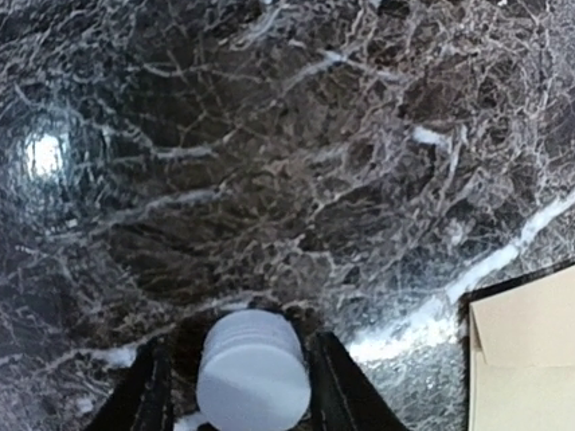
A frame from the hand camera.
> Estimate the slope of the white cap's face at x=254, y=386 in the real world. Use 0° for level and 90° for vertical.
3 degrees.
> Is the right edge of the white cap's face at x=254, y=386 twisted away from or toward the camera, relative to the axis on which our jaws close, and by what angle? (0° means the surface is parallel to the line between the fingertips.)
Toward by 1 degree.
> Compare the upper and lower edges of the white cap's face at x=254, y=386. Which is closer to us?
Upper.
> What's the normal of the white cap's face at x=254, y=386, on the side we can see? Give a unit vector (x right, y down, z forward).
[0.09, 0.10, -0.99]
